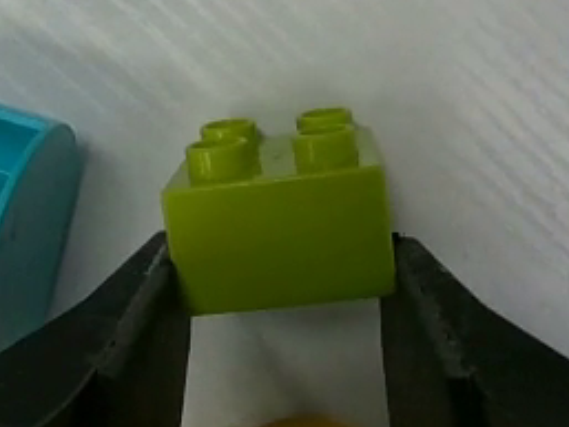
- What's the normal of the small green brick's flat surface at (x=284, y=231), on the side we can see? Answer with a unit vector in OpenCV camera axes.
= (-0.03, 0.35, -0.94)
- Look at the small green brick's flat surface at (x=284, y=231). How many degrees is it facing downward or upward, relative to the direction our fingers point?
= up by 34 degrees
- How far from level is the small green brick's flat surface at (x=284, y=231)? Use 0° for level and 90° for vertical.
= 5 degrees
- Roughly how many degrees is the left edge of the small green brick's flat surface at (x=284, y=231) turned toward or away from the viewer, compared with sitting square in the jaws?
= away by 1 degree
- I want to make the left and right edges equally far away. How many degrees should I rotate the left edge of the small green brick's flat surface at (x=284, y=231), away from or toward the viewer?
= turn it toward the viewer by 2 degrees
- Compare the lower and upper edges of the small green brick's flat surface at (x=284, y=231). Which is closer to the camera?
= upper
